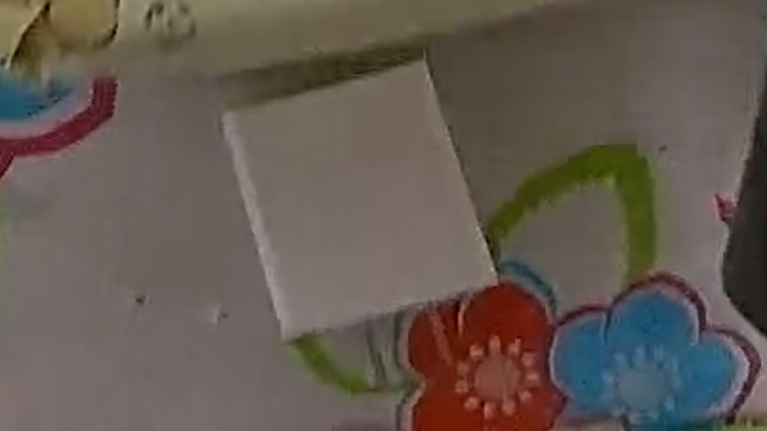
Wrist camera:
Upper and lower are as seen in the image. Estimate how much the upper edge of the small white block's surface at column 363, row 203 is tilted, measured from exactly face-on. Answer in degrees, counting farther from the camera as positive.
-4
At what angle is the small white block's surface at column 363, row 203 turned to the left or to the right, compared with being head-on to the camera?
3° left
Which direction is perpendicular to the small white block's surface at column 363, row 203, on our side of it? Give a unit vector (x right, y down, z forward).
x=-0.04, y=0.07, z=-1.00
